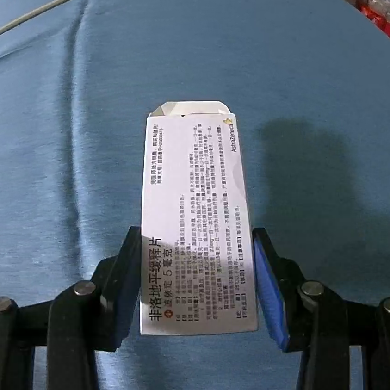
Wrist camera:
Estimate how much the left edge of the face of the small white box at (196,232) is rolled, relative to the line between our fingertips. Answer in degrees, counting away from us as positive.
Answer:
1
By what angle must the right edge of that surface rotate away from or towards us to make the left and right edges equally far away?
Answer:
0°.
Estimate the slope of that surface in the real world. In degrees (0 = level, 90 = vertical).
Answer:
5°.
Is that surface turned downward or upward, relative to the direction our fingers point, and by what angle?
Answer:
45° up.
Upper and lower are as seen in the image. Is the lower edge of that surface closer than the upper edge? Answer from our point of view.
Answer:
Yes.
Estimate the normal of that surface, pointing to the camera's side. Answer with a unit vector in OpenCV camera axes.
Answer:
[0.00, -0.39, -0.92]
